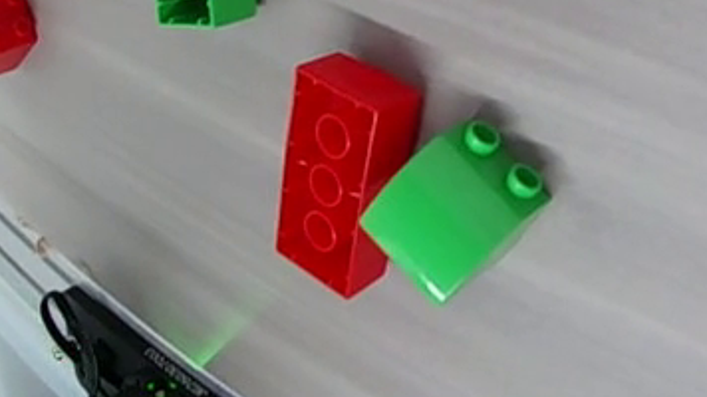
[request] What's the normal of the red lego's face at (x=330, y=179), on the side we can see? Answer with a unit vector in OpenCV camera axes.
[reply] (-0.63, 0.33, -0.71)
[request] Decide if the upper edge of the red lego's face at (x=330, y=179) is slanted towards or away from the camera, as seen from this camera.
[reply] towards
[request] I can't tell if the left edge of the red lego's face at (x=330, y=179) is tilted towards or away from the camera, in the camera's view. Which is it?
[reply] away
